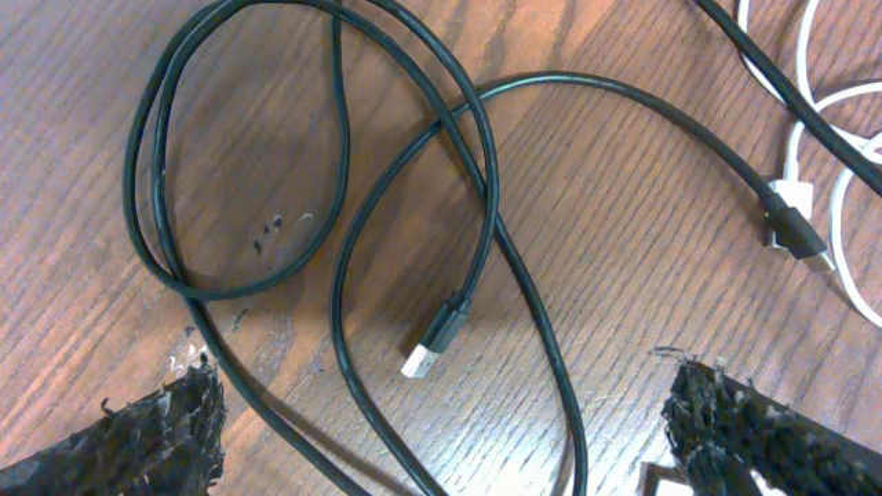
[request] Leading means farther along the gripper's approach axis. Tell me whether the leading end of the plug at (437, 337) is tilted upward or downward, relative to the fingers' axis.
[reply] upward
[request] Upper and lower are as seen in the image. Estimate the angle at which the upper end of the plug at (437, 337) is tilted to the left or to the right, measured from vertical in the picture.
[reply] 35 deg to the right
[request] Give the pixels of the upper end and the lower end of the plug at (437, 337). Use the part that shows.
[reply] (464, 297) and (408, 378)
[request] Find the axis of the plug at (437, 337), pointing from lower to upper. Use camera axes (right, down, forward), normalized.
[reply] x=0.58, y=-0.81, z=0.11
